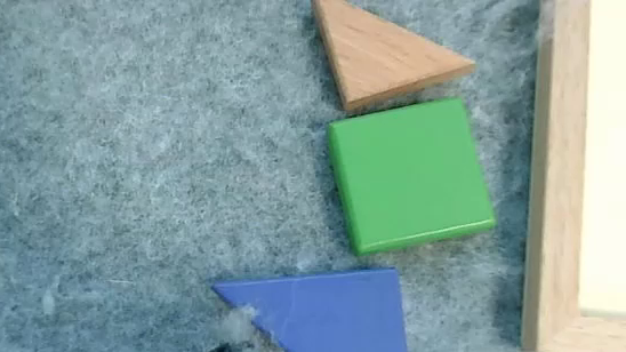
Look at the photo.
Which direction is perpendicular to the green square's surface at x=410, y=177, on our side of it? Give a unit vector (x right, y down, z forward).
(0.06, -0.32, -0.95)
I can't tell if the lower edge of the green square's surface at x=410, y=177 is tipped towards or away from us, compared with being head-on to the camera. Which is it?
Towards us.
